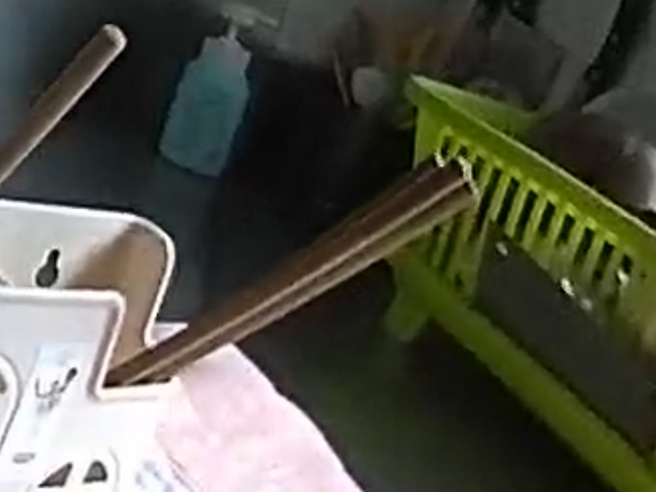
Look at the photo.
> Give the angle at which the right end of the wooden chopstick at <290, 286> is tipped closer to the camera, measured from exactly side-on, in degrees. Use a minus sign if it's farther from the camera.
7
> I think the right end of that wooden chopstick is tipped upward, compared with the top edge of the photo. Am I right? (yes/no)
yes
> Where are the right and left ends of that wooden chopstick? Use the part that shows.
<467, 172> and <106, 392>
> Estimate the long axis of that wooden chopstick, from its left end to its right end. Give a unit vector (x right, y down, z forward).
x=0.87, y=-0.49, z=-0.08
